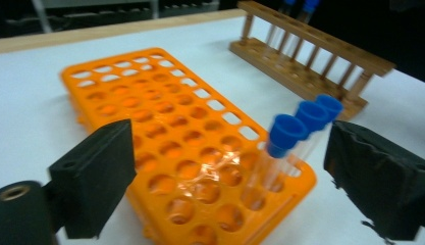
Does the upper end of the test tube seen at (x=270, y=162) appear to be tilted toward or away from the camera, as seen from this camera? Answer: Toward.
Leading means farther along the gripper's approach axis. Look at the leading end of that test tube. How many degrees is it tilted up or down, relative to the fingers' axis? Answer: Down by 62°.
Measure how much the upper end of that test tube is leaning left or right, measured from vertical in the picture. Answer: Right by 27°.
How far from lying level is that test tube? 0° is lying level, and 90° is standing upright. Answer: 87°.
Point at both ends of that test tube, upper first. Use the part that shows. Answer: (x=294, y=117) and (x=247, y=207)
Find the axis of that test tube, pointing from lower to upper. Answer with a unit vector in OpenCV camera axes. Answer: [0.11, -0.70, -0.71]
